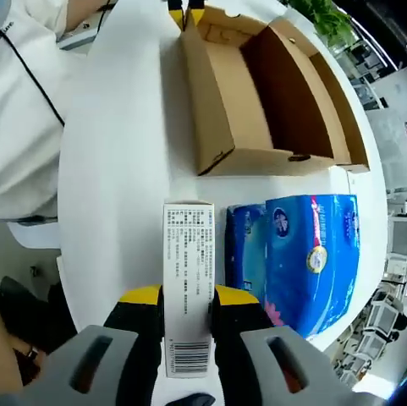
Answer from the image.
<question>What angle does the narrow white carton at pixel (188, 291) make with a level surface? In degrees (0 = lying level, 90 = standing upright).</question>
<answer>3°</answer>
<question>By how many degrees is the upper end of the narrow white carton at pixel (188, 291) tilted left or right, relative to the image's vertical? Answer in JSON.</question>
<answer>{"direction": "right", "degrees": 1}</answer>
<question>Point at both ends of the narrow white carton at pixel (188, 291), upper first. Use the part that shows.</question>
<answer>(189, 201) and (186, 378)</answer>
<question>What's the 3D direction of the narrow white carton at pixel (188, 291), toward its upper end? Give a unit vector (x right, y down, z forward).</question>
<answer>(-0.01, -0.99, 0.15)</answer>
